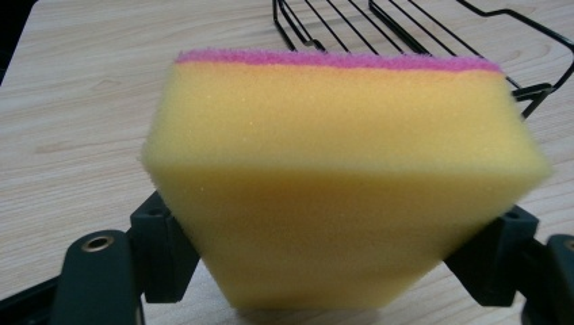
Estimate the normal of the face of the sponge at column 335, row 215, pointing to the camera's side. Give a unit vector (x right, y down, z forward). (0.00, 0.79, -0.62)
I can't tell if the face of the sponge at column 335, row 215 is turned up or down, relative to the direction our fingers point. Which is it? Down.
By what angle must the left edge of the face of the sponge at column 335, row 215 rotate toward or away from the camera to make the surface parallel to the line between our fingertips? 0 deg.
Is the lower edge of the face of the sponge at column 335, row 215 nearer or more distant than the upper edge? More distant.
